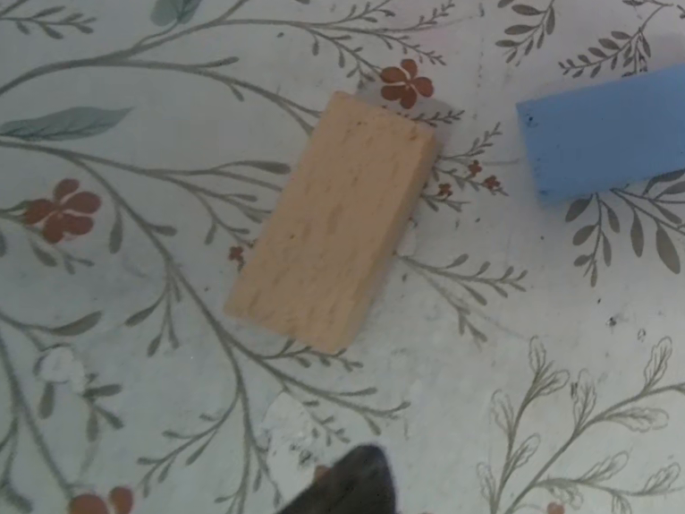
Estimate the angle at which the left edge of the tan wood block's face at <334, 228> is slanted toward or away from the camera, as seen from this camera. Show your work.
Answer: Normal (right, down, forward): [-0.30, -0.03, -0.95]
Result: 18° away
